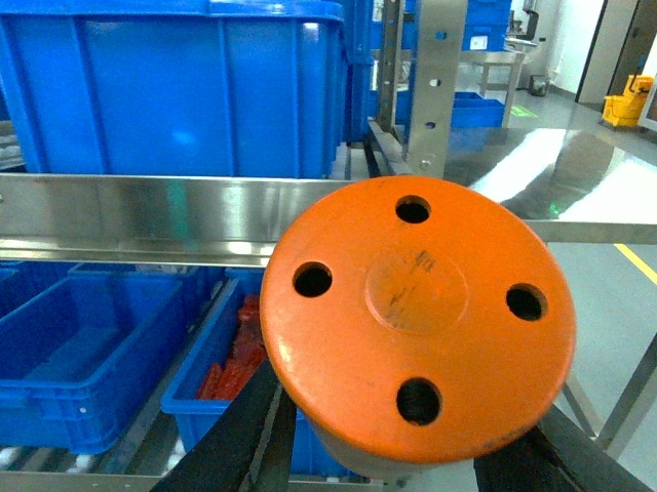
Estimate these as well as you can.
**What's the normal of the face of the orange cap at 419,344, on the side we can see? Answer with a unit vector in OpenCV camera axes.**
x=-0.06, y=-0.18, z=-0.98

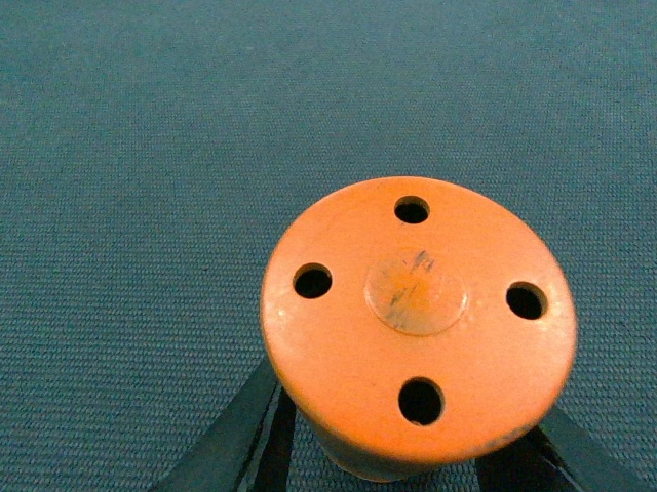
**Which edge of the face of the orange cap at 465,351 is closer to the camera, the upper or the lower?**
The lower edge

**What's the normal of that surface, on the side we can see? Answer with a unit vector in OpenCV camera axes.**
x=-0.03, y=-0.39, z=-0.92

